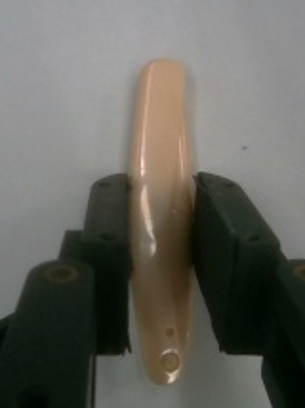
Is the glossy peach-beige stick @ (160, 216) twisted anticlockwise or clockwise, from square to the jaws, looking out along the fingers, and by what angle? 0 degrees
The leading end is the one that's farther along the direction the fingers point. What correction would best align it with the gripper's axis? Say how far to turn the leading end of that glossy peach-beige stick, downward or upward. turn it down by 67 degrees
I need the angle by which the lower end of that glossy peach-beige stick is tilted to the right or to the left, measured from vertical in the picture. 0 degrees
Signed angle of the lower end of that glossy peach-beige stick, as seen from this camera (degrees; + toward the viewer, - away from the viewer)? 0
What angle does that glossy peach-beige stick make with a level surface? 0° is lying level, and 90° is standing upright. 1 degree
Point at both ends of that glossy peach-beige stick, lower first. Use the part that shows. (161, 384) and (159, 60)
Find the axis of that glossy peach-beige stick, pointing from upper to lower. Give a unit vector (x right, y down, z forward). (0.00, 1.00, -0.03)
